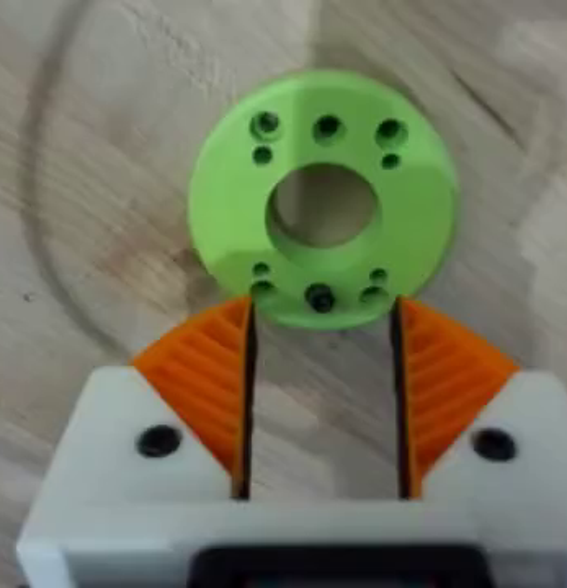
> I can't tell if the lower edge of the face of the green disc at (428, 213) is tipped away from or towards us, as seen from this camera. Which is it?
away from us
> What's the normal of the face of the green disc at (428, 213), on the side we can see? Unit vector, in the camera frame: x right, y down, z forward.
x=-0.04, y=0.47, z=-0.88
